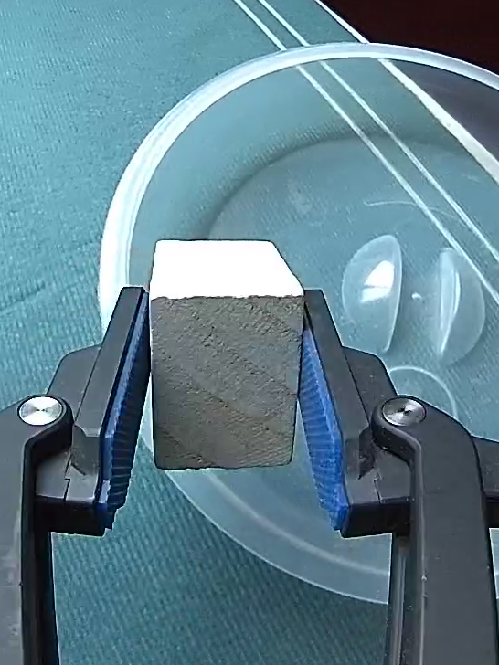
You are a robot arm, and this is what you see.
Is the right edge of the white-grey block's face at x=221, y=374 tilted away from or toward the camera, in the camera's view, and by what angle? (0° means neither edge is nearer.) Away by 2°
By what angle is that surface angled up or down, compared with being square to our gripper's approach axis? Up by 11°
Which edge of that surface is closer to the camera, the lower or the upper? Upper
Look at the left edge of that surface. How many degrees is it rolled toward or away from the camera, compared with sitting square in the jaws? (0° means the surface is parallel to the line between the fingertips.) 0°
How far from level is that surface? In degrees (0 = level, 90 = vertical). 46°
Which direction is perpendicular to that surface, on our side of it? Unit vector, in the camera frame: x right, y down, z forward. x=0.07, y=0.38, z=-0.92
